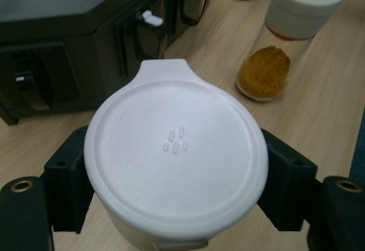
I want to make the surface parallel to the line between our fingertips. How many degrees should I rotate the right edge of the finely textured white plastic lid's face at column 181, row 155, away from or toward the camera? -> turn it 1 degree away from the camera
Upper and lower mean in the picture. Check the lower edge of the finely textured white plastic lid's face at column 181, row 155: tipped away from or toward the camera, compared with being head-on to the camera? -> toward the camera
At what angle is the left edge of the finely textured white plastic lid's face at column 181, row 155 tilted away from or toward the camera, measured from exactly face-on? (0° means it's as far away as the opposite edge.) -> 8 degrees toward the camera
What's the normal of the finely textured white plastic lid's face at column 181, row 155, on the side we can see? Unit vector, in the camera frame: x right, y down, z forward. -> [0.12, -0.54, -0.83]
